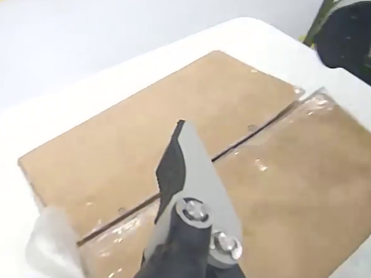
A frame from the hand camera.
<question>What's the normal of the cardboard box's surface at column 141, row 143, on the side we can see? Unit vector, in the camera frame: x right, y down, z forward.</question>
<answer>[0.16, -0.61, -0.78]</answer>
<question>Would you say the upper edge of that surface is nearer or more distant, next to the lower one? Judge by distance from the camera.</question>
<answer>More distant.</answer>
